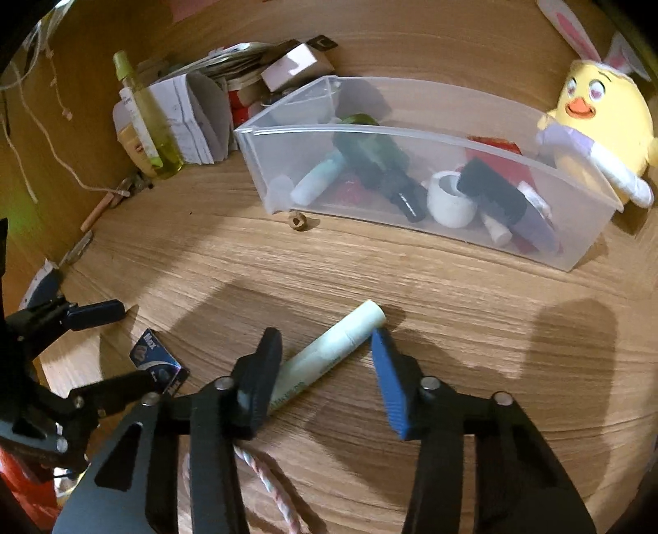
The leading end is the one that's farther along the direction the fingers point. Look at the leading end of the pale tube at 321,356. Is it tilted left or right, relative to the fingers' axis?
right
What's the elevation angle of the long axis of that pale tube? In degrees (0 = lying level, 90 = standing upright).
2°
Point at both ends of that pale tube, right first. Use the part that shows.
377,305 and 262,404
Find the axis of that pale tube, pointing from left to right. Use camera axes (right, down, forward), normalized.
x=0.74, y=-0.59, z=0.30
